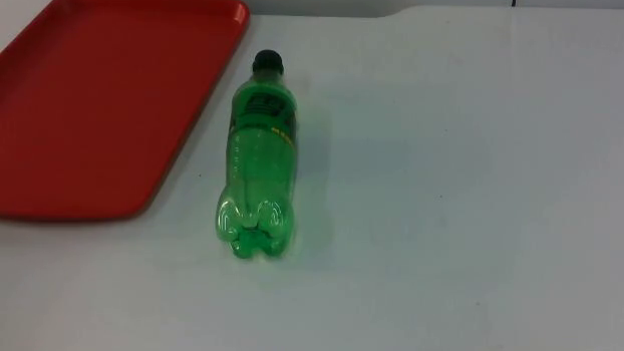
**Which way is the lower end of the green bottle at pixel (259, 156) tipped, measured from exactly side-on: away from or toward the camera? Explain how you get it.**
Ends: lower (251, 258); upper (268, 50)
Axis, upper to lower (right, down, forward): (-0.01, 0.74, -0.67)
Result: Toward

